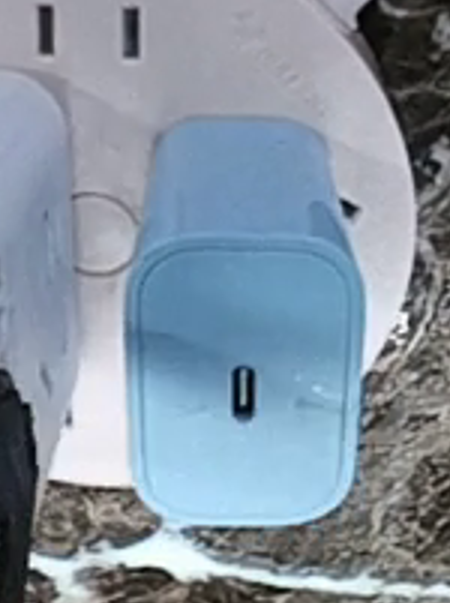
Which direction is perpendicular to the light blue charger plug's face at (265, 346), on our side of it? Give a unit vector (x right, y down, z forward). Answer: (-0.01, 0.47, -0.88)
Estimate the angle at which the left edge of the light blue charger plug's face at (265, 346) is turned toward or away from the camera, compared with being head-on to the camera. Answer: 2° toward the camera.
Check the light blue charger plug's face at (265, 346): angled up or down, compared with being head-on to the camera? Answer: Down.
